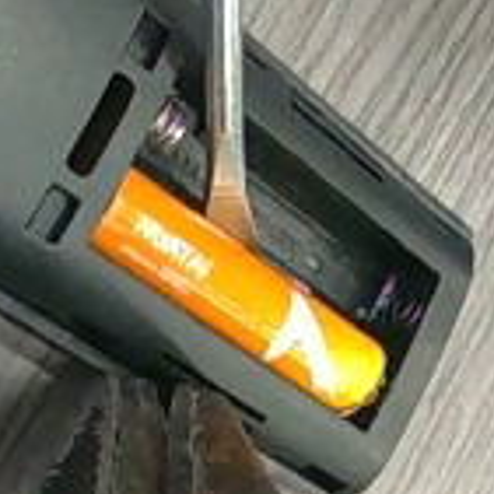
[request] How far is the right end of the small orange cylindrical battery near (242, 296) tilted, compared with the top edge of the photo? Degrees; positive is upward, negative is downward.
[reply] -35
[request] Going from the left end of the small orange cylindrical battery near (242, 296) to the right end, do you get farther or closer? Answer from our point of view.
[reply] Farther.
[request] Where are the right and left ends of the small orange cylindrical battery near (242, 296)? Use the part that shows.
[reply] (378, 391) and (107, 202)
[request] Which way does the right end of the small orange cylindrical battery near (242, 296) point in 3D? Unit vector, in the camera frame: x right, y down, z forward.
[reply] x=0.66, y=0.48, z=0.57
